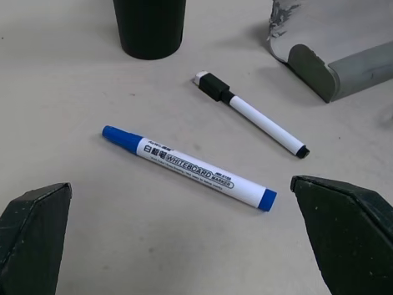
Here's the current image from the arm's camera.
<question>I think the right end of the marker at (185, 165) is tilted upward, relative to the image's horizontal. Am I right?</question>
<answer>no</answer>
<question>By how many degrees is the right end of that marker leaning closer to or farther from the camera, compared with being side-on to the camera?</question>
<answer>14° closer</answer>
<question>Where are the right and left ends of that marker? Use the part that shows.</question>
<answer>(273, 203) and (103, 129)</answer>
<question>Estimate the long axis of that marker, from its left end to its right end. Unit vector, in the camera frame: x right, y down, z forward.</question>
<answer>[0.90, 0.37, -0.22]</answer>
